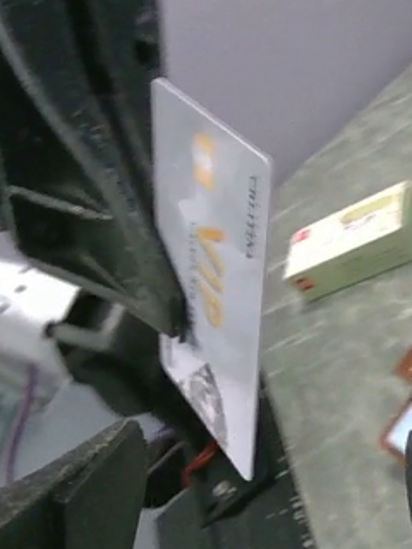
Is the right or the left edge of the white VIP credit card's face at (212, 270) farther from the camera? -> the left edge
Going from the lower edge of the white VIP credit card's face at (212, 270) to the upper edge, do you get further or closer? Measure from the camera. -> closer
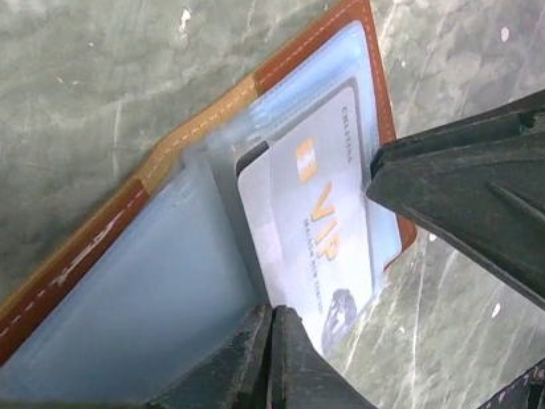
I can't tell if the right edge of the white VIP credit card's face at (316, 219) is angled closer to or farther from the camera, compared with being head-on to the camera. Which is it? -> farther from the camera
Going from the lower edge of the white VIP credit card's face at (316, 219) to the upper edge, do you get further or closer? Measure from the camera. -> closer
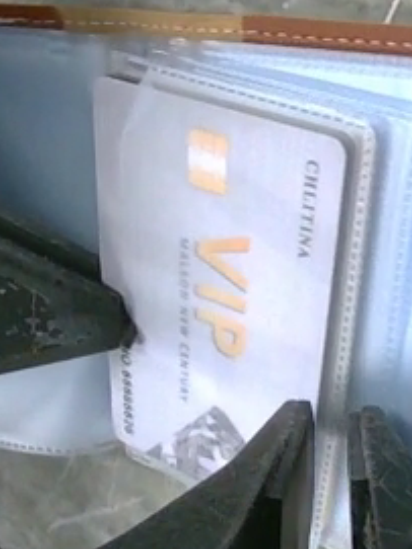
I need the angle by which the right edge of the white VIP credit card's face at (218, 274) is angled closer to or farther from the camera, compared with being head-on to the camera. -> 42 degrees closer to the camera
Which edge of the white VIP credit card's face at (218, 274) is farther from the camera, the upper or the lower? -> the lower edge
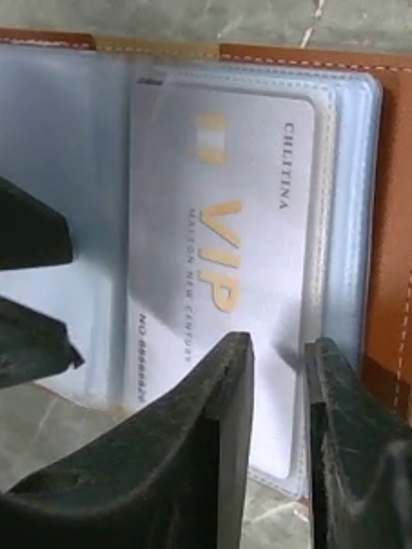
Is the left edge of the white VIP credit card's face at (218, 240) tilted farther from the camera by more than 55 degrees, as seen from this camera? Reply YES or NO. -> NO
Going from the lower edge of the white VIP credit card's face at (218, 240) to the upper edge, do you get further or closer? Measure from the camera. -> closer
